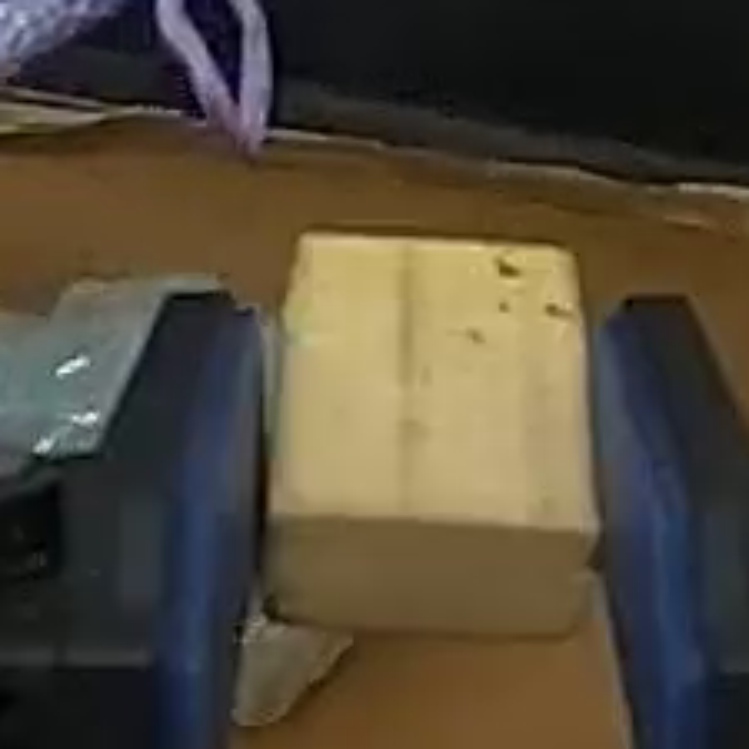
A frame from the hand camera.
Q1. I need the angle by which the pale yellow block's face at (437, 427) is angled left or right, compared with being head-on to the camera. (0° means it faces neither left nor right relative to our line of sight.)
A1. 6 degrees right

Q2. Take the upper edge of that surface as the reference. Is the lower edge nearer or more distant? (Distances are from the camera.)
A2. nearer

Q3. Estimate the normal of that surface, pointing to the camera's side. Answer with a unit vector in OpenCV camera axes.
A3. (0.05, -0.80, -0.59)

